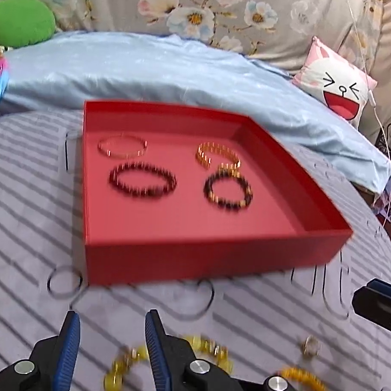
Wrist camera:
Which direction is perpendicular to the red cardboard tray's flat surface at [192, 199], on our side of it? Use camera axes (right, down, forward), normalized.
x=0.26, y=-0.76, z=-0.59
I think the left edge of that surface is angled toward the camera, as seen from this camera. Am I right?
Yes.
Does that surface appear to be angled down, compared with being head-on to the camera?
No.
